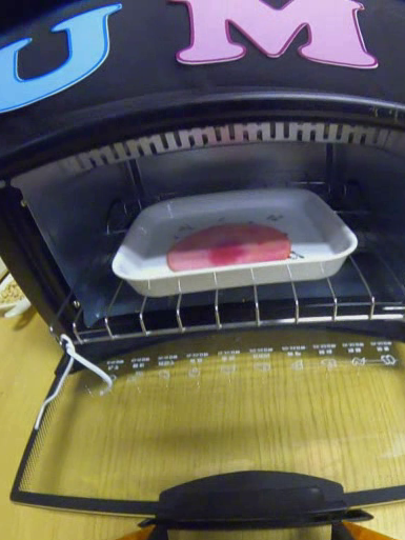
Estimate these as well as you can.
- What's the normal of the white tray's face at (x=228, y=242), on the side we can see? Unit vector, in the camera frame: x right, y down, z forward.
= [-0.15, -0.83, -0.54]
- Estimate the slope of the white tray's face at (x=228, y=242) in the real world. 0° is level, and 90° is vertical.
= 2 degrees.
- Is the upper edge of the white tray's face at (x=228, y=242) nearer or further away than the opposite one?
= Further away.
